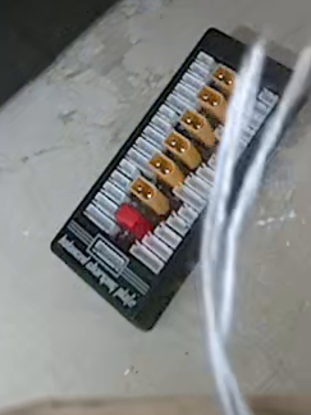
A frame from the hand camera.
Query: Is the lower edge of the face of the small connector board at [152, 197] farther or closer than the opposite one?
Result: closer
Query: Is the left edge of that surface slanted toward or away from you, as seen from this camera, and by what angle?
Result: away by 23 degrees
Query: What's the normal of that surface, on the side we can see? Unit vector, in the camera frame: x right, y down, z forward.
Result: x=-0.36, y=-0.36, z=-0.86
